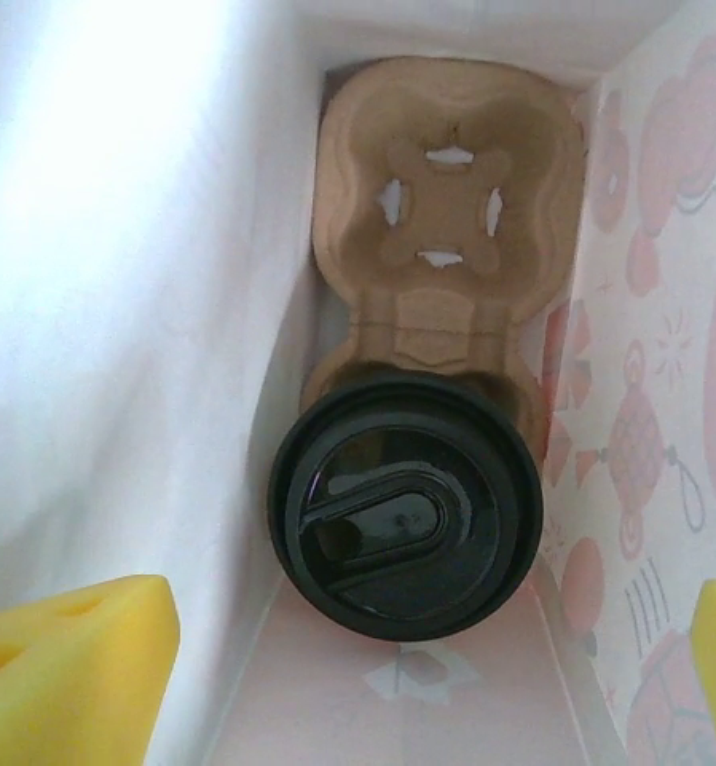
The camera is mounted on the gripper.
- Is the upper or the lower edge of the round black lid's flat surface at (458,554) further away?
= The lower edge
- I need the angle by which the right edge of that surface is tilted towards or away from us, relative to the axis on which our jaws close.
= 1 degree away from us
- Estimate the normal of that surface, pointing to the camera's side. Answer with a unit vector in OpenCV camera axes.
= (-0.11, 0.11, -0.99)
